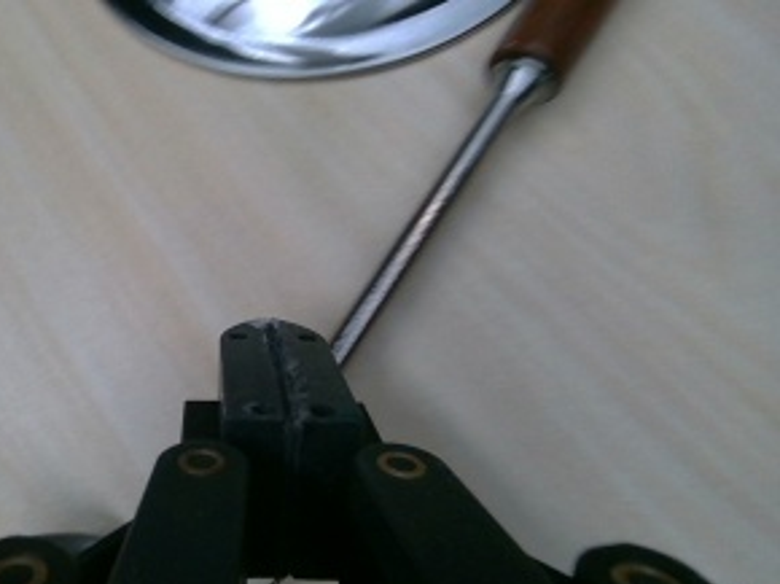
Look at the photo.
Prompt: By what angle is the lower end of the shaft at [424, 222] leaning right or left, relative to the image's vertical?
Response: Left by 34°.

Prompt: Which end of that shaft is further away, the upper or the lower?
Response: Upper.

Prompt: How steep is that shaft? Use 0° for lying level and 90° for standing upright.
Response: 2°.

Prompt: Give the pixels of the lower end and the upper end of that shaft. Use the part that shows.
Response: [332, 359] and [533, 59]

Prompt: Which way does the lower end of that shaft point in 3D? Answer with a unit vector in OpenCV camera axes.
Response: x=-0.52, y=0.81, z=-0.27

